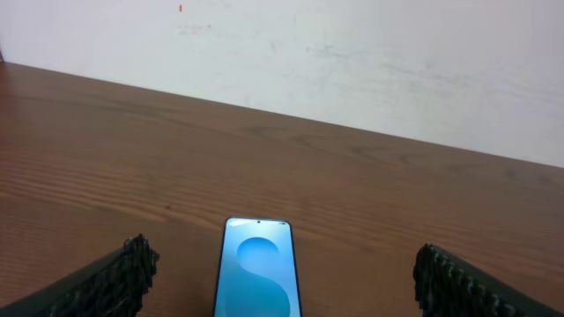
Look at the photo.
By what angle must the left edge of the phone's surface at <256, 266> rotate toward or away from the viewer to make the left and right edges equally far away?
Turn it away from the viewer by 8 degrees

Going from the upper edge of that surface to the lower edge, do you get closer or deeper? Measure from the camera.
Closer

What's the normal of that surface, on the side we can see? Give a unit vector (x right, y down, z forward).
(0.18, -0.83, -0.53)

